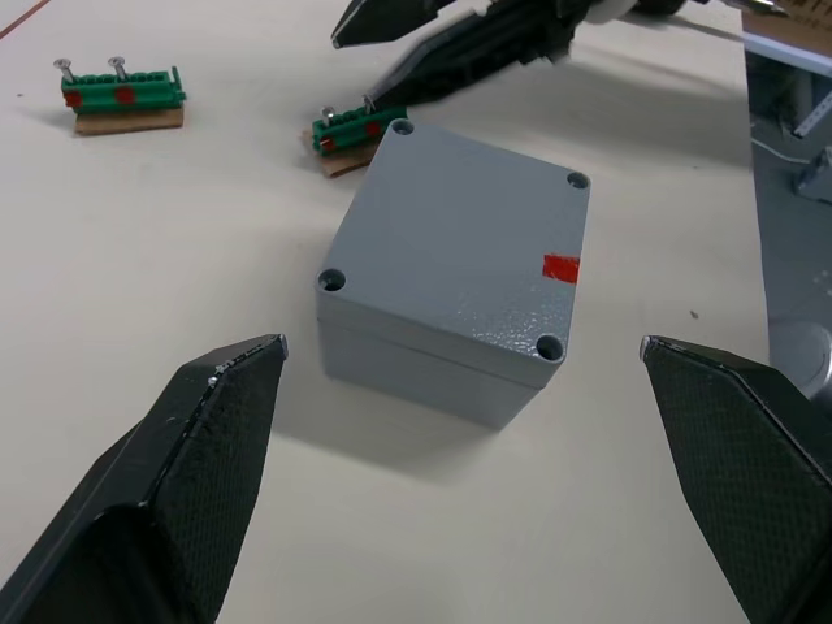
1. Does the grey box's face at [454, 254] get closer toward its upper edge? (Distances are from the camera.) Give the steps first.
Normal (right, down, forward): (0.14, -0.50, -0.86)
Result: No.
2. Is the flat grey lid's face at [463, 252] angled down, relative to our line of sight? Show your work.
Normal (right, down, forward): (0.14, -0.50, -0.86)
Result: No.
